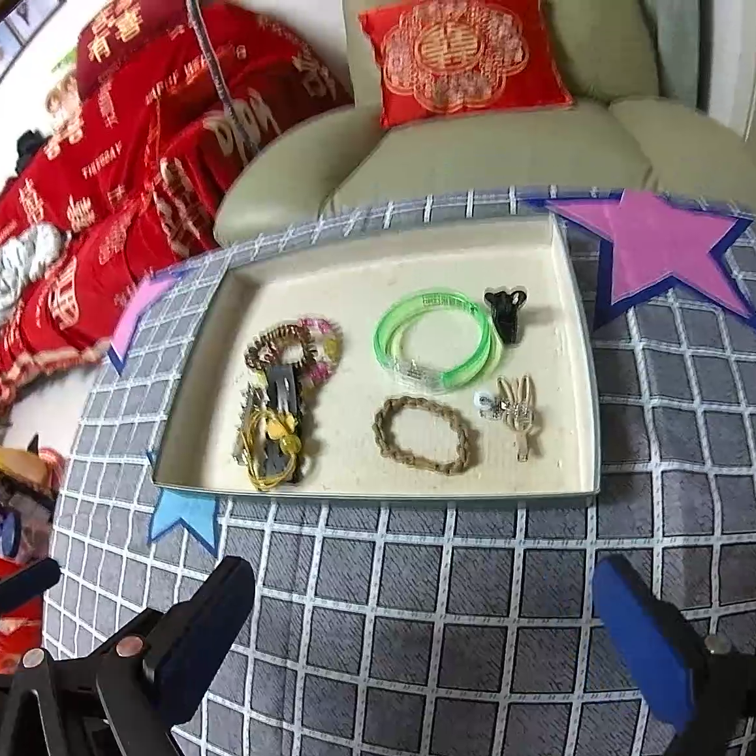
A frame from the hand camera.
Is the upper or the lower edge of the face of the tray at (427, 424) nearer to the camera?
the lower edge

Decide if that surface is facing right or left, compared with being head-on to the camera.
left

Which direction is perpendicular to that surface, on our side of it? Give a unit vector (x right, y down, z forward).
x=-0.31, y=-0.51, z=-0.80

